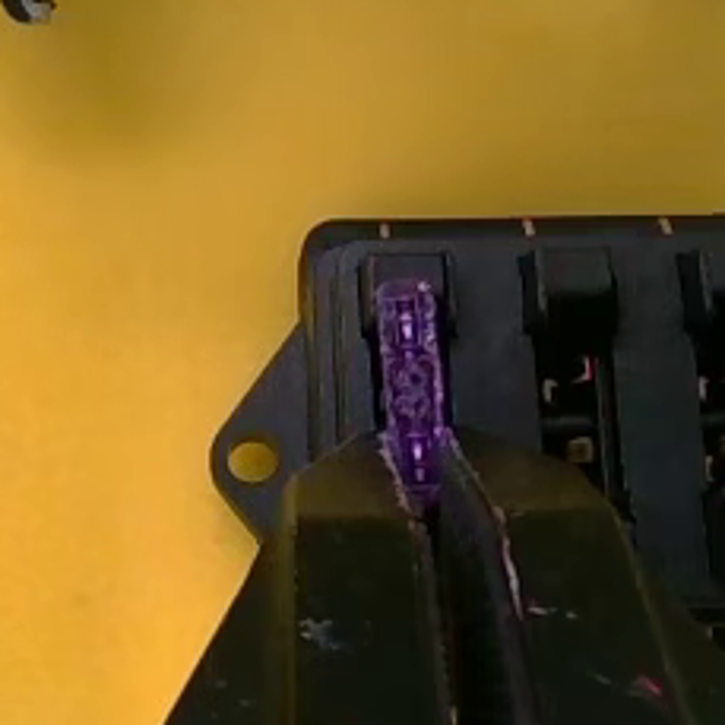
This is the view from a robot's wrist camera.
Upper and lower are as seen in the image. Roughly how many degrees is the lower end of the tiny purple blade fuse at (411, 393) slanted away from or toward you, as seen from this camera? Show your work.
Ends: lower (419, 504); upper (404, 282)
Axis, upper to lower (right, down, forward): x=0.02, y=0.75, z=-0.66
Result: Toward by 40 degrees.
